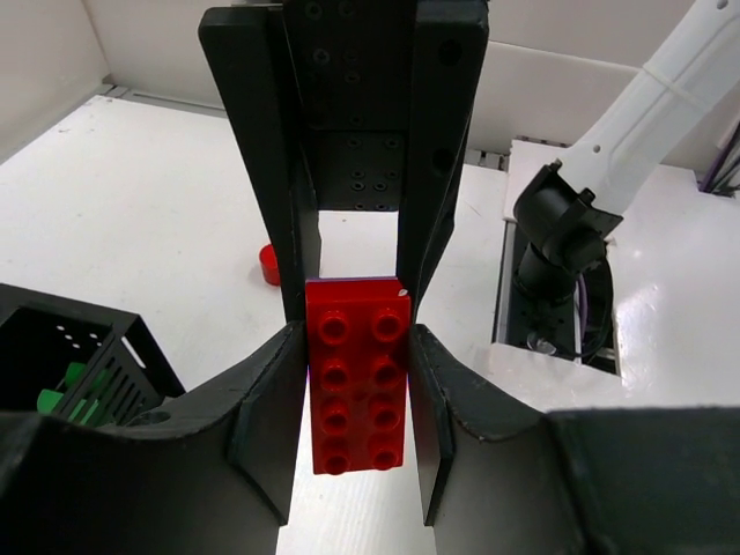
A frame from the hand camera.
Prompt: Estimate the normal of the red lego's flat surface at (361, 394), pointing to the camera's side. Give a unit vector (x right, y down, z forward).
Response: [0.07, 0.30, -0.95]

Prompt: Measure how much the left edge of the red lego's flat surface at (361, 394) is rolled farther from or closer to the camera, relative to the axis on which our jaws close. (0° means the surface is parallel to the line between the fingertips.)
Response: 4° closer.

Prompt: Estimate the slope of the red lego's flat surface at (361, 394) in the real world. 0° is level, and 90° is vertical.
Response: 58°.

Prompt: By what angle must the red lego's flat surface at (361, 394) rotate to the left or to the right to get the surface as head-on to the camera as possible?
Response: Turn it 4° left.

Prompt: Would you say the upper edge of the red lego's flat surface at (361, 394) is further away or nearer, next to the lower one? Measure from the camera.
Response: Nearer.

